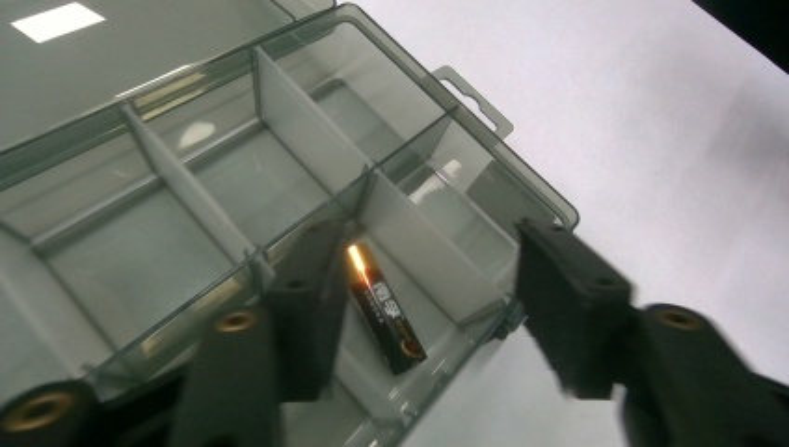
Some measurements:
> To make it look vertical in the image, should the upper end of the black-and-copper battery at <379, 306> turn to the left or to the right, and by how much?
Turn it right by 27 degrees
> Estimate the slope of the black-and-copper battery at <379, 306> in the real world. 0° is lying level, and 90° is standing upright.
1 degree
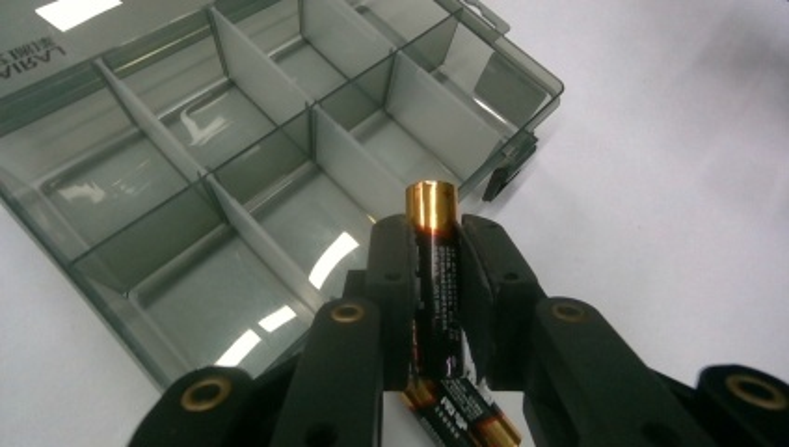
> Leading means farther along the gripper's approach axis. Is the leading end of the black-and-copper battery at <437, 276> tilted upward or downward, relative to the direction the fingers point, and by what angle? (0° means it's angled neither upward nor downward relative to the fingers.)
Up by 58 degrees
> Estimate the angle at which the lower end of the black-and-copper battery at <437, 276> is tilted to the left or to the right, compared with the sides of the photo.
Right by 3 degrees
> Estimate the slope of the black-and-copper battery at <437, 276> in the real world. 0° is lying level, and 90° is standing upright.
7 degrees
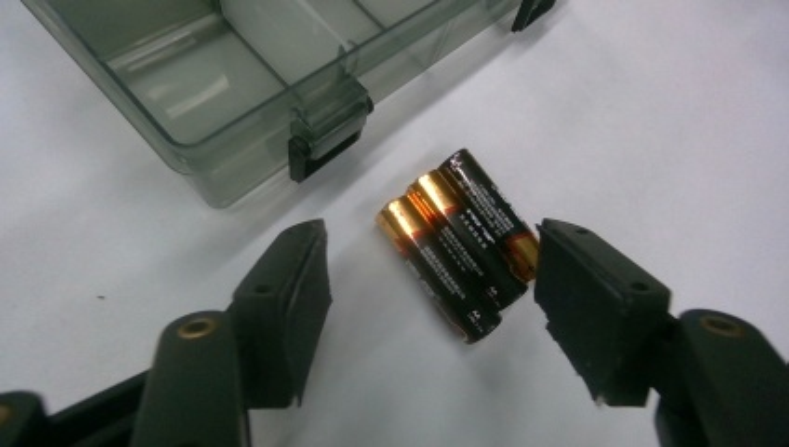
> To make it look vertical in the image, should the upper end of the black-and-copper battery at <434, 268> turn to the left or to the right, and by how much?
Turn it right by 36 degrees
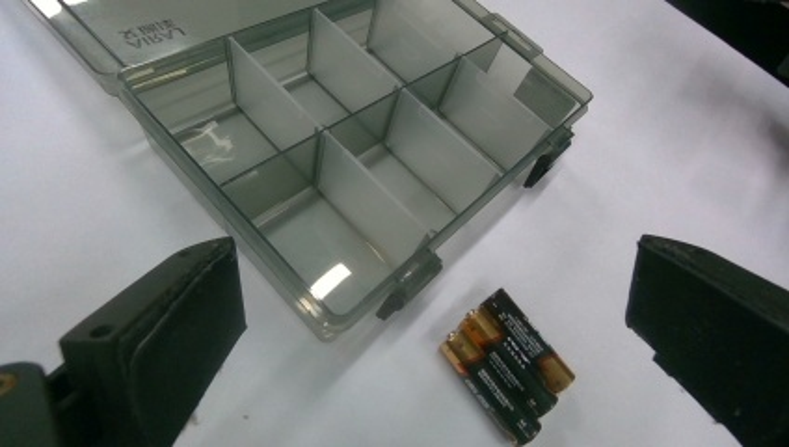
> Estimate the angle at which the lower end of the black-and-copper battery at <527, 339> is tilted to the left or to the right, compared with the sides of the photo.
Right by 40 degrees
